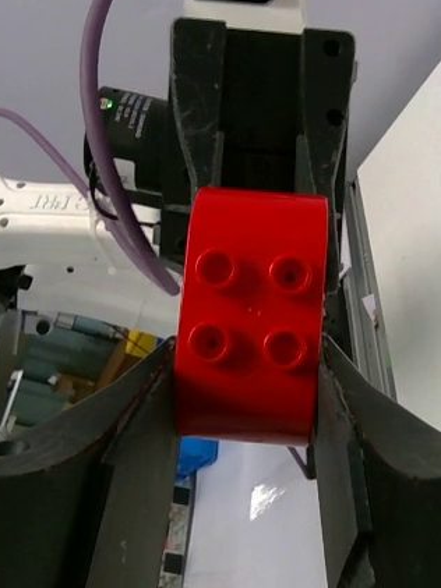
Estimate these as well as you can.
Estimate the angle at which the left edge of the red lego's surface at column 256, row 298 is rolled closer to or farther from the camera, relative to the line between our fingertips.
1° closer.
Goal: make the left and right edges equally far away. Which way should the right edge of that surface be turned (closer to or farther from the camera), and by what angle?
Turn it 1° farther from the camera.
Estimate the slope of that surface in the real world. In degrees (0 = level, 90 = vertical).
68°.
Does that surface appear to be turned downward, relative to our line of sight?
No.
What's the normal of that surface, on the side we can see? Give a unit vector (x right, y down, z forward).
(-0.08, -0.15, -0.99)
